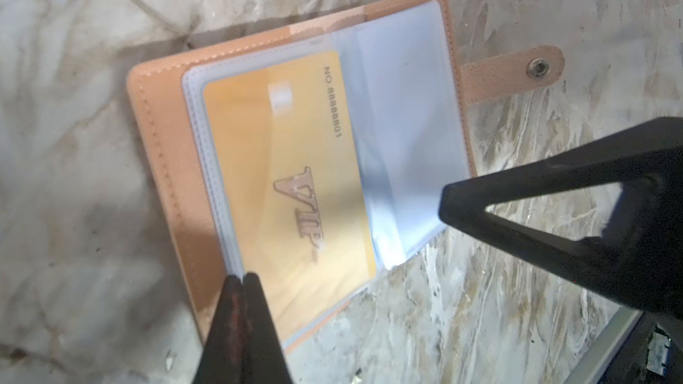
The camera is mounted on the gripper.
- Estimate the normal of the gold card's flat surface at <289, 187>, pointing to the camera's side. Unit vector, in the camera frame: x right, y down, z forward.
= (0.69, 0.20, -0.69)
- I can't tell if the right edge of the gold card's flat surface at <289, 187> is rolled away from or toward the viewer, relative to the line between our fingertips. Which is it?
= Away from the viewer
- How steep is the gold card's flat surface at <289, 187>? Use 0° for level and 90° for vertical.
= 2°
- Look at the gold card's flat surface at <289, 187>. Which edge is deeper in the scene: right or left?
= The right edge
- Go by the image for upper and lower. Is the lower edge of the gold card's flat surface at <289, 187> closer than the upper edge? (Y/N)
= N
